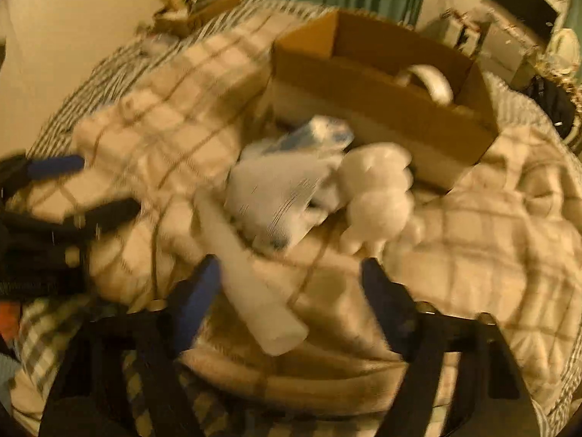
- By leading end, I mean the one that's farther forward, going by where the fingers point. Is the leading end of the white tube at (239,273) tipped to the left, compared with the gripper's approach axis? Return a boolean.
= True
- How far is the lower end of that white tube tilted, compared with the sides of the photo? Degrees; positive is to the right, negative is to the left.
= 28
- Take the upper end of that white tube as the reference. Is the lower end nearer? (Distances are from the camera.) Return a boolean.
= True
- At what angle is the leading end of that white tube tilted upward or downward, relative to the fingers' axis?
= 25 degrees up.
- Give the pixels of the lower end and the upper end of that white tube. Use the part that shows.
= (286,352) and (199,188)
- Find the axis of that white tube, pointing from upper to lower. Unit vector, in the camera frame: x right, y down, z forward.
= [0.52, 0.61, -0.60]
